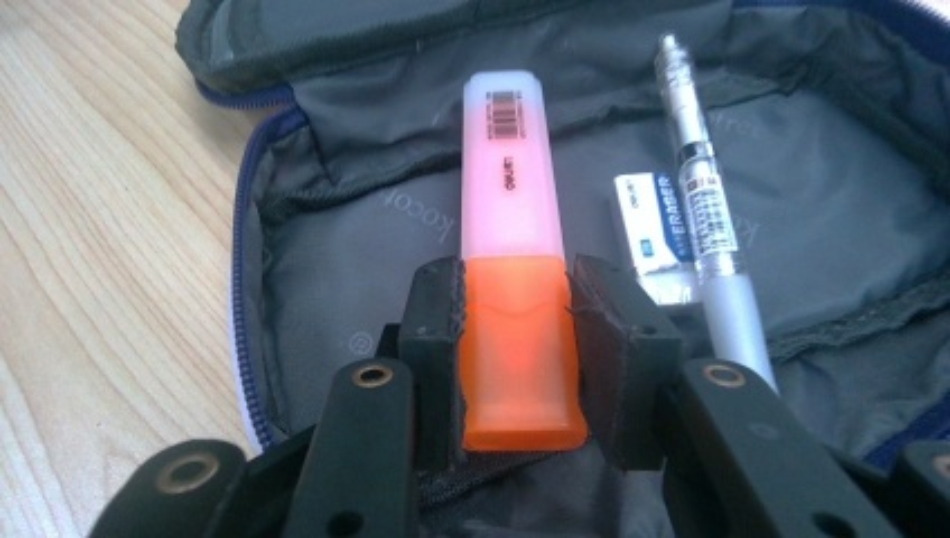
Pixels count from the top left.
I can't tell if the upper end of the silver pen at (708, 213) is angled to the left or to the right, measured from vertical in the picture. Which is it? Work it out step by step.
Ends: upper (665, 34); lower (749, 391)
Result: left
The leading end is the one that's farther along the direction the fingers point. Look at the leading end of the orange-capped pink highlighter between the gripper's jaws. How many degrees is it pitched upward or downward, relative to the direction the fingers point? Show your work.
Ends: upper (501, 71); lower (522, 450)
Axis, lower to upper (right, down, forward): [-0.01, -0.88, 0.48]
Fingers: [-0.01, -0.30, 0.96]
Result: 44 degrees up
